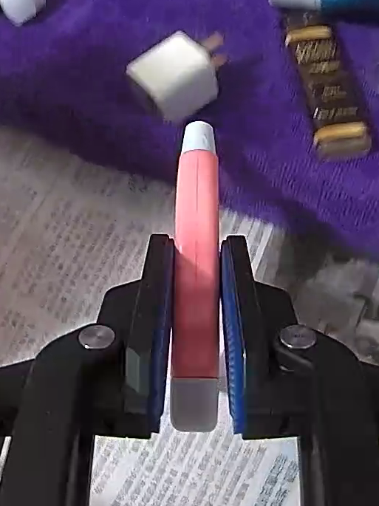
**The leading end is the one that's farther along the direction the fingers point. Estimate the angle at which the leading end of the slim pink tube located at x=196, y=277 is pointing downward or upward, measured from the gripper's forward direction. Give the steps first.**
Ends: upper x=197, y=122; lower x=195, y=431
Axis, lower to upper (right, down, forward): x=0.02, y=-0.93, z=0.38
Fingers: x=0.01, y=-0.50, z=0.87
Result: 38° upward

